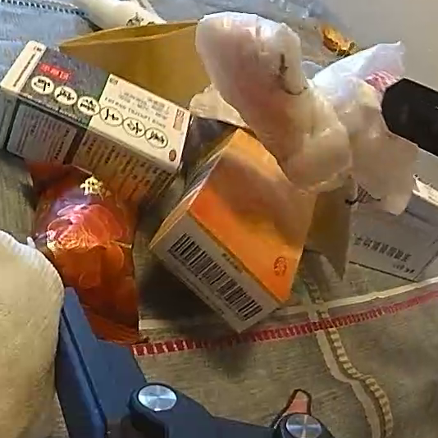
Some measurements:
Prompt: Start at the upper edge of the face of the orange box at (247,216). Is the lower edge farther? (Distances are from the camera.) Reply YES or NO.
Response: NO

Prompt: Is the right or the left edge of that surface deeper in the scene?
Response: Right

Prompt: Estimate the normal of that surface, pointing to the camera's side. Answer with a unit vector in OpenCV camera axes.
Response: [0.57, -0.56, -0.61]

